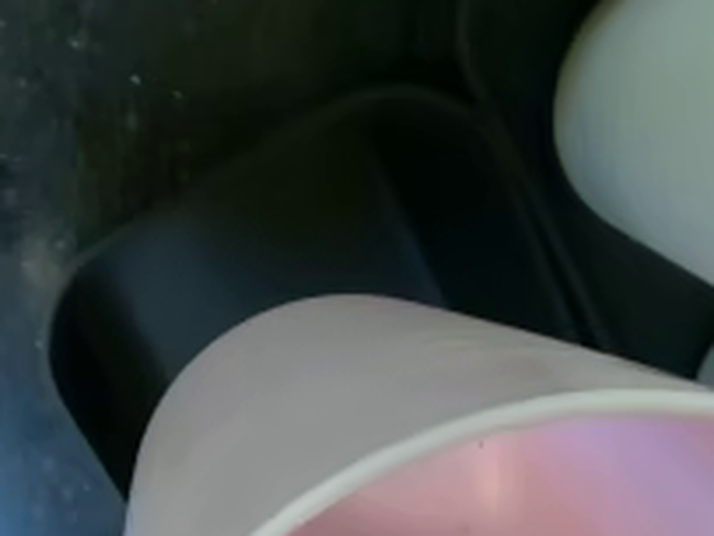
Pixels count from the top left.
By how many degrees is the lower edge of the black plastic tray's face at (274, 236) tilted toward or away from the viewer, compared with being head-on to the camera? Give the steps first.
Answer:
Normal (right, down, forward): x=0.35, y=0.12, z=-0.93
Result: 5 degrees away from the viewer
